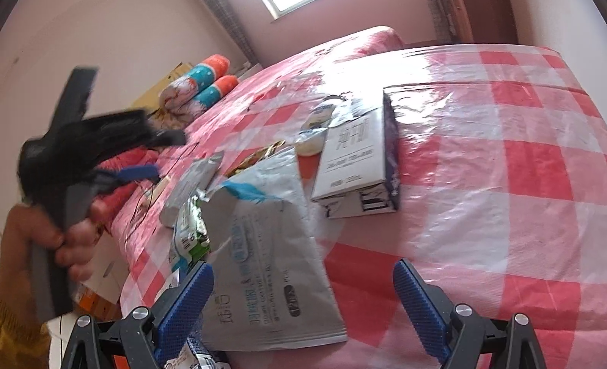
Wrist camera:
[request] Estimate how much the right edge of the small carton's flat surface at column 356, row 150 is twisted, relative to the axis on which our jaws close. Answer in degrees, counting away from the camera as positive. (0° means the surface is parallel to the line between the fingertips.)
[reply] -36
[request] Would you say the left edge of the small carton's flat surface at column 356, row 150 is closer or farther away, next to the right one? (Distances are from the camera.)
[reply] farther away
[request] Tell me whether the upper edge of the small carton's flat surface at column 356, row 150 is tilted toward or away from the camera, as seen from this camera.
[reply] away
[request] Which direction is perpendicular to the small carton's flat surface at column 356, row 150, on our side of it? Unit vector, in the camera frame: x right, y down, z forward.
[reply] x=-0.60, y=-0.61, z=-0.53
